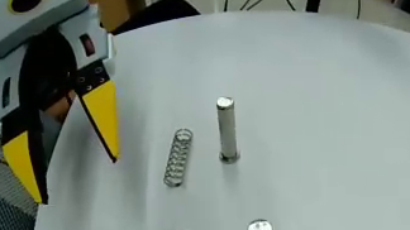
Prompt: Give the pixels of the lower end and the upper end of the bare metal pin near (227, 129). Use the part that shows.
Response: (230, 162) and (225, 97)

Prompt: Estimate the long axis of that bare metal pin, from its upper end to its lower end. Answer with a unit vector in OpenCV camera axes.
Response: x=0.13, y=0.74, z=0.66

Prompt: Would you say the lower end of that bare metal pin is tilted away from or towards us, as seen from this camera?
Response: away

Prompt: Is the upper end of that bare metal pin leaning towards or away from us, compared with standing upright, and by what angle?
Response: 2 deg towards

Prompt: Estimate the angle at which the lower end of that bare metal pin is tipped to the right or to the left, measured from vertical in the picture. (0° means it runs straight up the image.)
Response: 4 deg right

